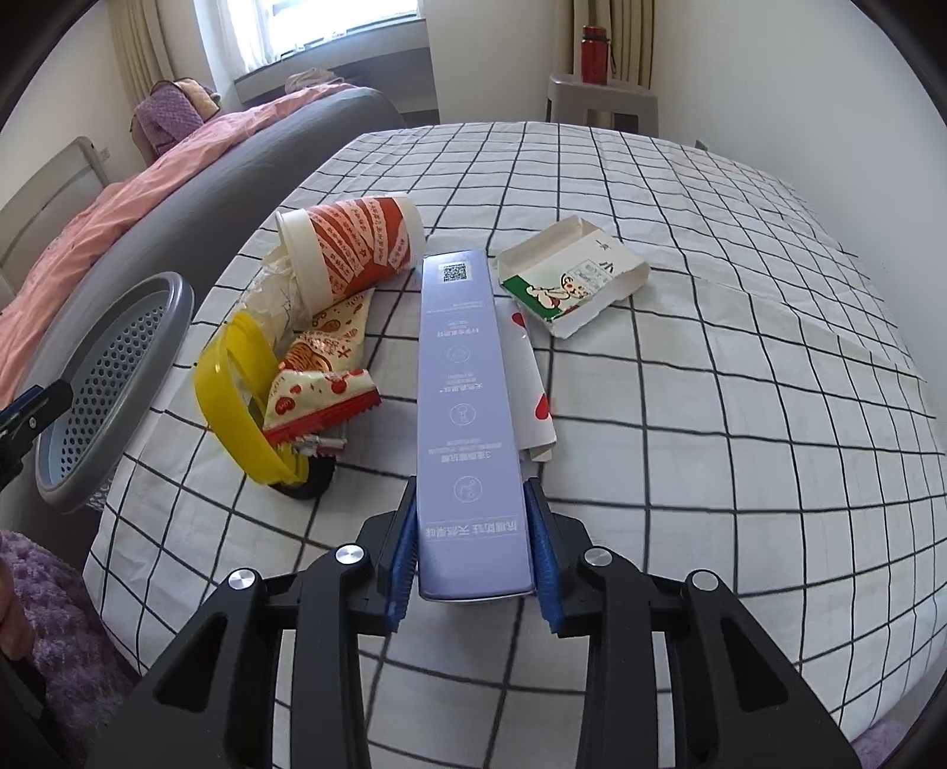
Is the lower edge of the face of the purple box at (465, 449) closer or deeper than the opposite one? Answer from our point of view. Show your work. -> Normal (right, down, forward): x=-0.05, y=-0.56, z=-0.82
Result: closer
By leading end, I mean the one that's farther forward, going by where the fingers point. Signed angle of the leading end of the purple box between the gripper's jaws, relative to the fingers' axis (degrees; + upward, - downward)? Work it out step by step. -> Ends: upper (449, 253); lower (480, 599)
Axis, lower to upper (right, down, forward): x=-0.09, y=-0.82, z=0.57
Fingers: x=0.00, y=-0.22, z=0.97
Result: 42
